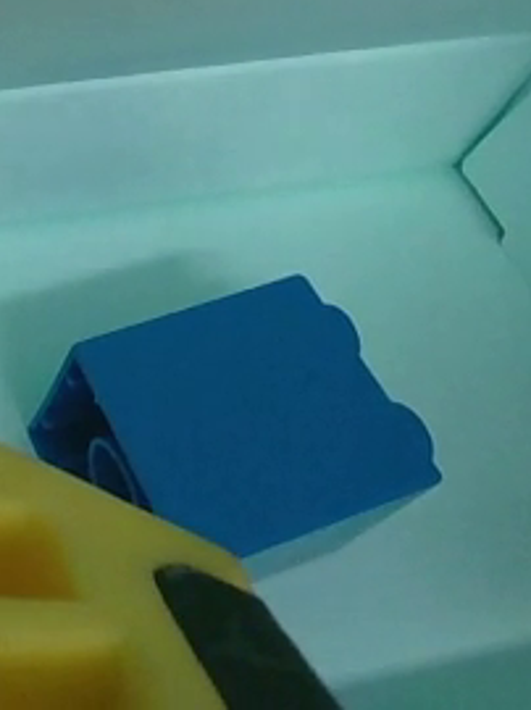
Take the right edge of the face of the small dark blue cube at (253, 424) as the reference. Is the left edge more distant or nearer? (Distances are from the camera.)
nearer
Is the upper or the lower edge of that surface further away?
upper
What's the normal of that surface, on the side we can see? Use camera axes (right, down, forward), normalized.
(0.38, -0.41, -0.83)
